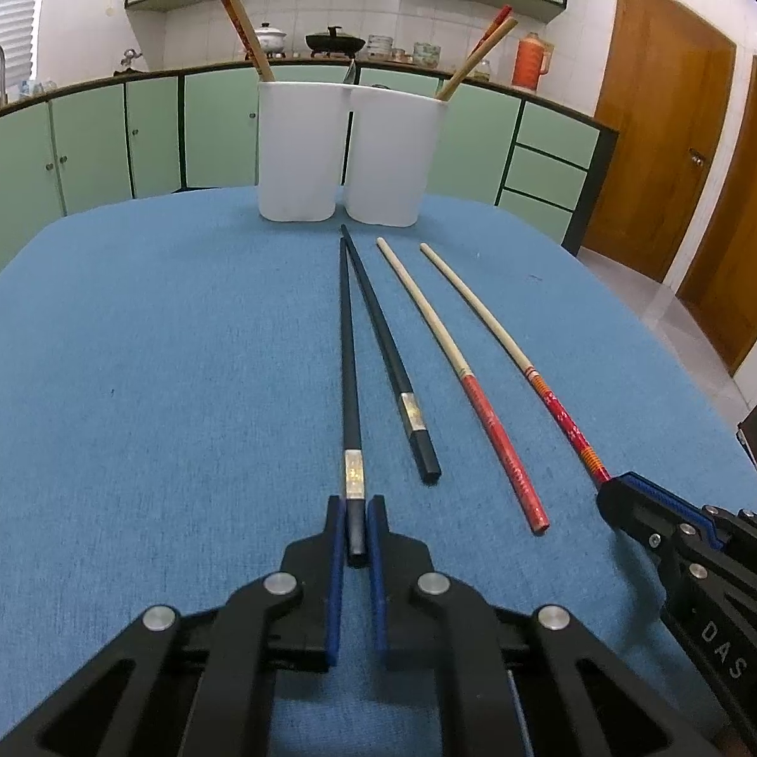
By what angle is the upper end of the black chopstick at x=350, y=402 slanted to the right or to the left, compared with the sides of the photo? To the left by 3 degrees
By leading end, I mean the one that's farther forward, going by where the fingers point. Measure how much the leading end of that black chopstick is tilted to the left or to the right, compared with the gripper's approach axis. To the left by 3 degrees
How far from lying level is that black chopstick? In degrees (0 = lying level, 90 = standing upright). 0 degrees
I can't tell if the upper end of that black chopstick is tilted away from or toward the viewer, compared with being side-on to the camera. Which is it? Away from the viewer
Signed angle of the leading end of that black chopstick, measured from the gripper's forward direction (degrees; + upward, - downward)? 33
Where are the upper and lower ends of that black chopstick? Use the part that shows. x=342, y=239 and x=358, y=566
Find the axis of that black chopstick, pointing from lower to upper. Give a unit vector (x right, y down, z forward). [-0.08, -0.68, 0.73]
